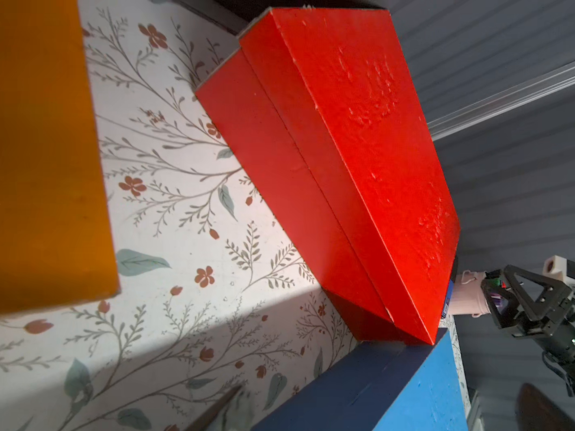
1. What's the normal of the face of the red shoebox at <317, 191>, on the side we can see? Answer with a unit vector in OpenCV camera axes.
[-0.58, 0.52, -0.63]
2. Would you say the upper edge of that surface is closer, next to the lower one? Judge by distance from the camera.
yes
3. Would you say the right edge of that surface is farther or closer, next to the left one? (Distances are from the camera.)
closer
